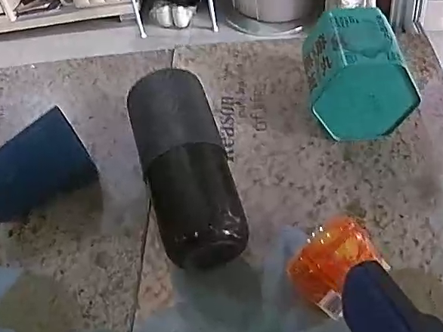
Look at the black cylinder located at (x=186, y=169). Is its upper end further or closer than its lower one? Further.
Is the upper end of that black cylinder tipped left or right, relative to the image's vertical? Left.
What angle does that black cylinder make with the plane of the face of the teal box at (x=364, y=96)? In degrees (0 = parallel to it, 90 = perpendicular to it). 72 deg.
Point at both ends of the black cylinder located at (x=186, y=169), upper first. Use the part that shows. (x=159, y=70) and (x=212, y=267)
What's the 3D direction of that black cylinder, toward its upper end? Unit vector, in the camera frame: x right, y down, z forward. [-0.27, -0.83, 0.49]
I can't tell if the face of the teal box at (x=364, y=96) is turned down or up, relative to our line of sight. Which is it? Down.
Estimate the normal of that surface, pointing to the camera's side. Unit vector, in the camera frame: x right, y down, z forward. [0.00, 0.78, -0.63]
